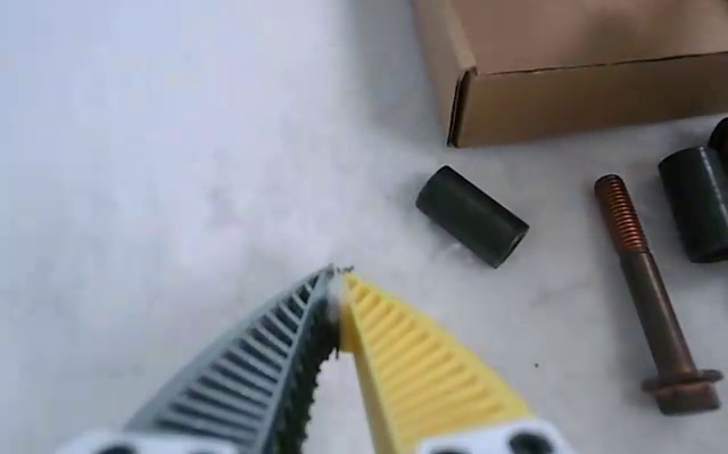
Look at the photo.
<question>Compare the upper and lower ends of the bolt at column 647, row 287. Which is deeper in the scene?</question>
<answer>The upper end</answer>
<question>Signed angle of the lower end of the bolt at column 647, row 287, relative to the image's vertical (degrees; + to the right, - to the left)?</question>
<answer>20</answer>
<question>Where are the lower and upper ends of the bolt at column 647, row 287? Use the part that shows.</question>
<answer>column 692, row 413 and column 605, row 176</answer>
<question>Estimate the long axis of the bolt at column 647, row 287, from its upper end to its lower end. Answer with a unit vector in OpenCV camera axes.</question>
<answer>[0.08, 0.89, -0.44]</answer>
